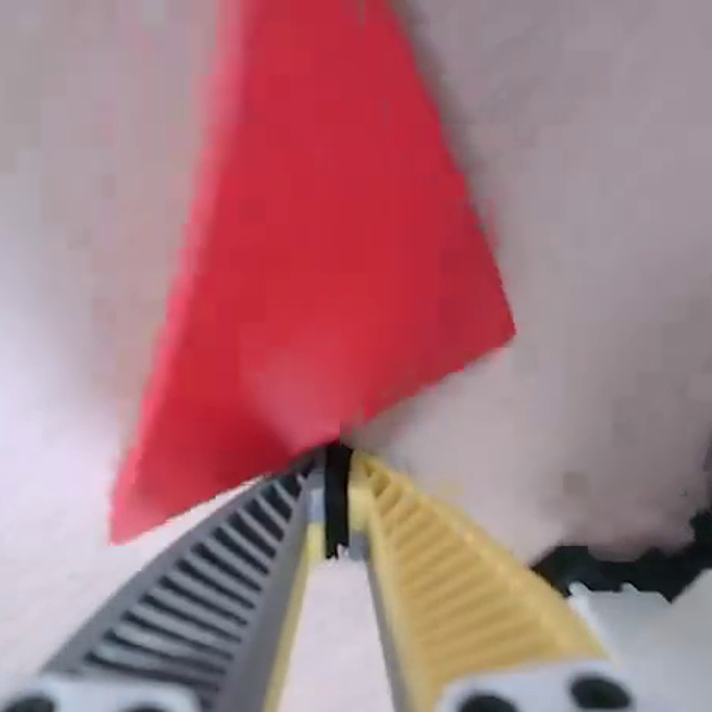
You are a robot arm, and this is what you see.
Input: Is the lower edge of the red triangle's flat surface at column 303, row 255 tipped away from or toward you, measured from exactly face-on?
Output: Away from me.
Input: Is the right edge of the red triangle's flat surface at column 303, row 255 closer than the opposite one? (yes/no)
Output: No.
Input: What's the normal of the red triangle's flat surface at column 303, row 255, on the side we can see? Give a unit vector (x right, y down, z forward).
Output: (0.27, 0.56, -0.78)
